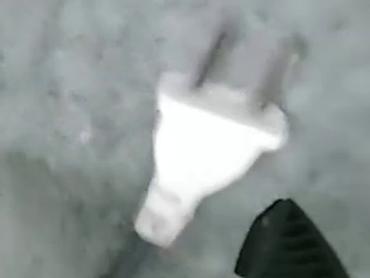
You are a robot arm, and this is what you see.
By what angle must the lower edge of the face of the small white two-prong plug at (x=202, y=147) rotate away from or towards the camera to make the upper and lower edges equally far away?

Turn it towards the camera by 32 degrees.

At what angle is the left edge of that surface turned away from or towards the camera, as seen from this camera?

Towards by 1 degree.

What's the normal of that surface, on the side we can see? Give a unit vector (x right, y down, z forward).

[-0.01, 0.52, -0.85]

